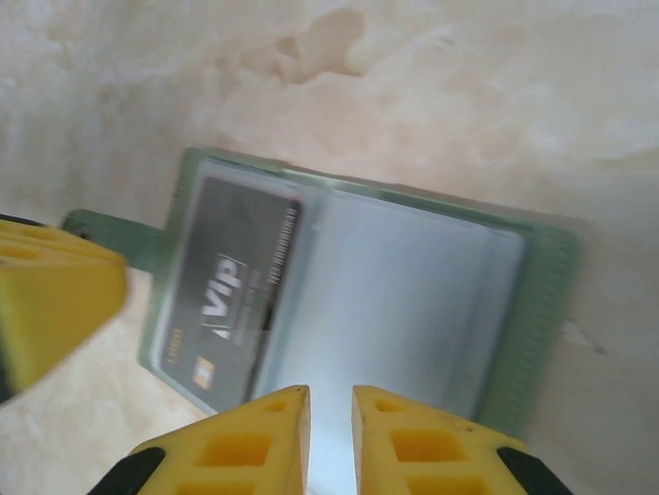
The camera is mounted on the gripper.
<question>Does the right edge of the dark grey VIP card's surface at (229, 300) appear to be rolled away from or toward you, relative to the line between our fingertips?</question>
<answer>toward</answer>
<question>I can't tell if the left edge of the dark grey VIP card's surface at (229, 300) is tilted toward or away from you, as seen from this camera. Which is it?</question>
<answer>away</answer>
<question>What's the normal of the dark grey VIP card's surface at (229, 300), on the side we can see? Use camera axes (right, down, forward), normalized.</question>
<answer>(-0.54, -0.08, -0.84)</answer>
